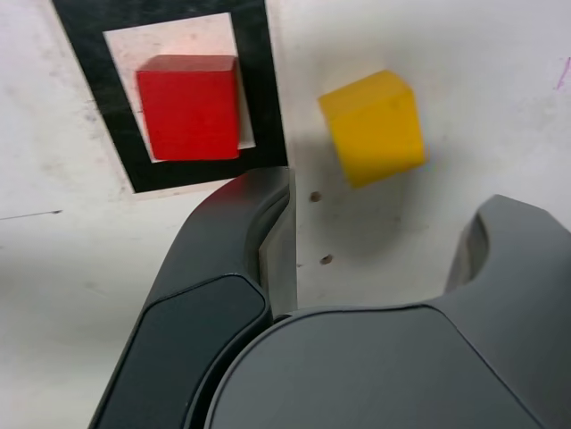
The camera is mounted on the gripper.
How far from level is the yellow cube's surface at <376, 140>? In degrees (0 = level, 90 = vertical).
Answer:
4 degrees
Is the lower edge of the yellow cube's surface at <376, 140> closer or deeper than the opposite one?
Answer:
deeper
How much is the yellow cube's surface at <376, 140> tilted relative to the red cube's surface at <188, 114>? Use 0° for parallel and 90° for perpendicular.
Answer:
4 degrees
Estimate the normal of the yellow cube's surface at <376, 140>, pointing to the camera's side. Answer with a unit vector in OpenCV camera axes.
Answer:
(0.04, 0.50, -0.86)
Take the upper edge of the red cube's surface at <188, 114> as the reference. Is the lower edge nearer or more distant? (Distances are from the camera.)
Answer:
more distant
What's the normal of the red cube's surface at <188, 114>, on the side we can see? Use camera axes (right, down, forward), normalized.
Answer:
(0.08, 0.55, -0.83)
